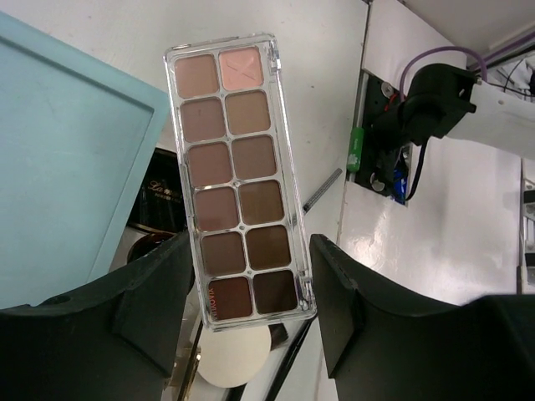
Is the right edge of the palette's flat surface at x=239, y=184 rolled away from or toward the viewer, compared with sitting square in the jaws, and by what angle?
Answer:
Away by 1°
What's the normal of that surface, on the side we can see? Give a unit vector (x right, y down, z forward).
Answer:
[0.01, -0.04, -1.00]
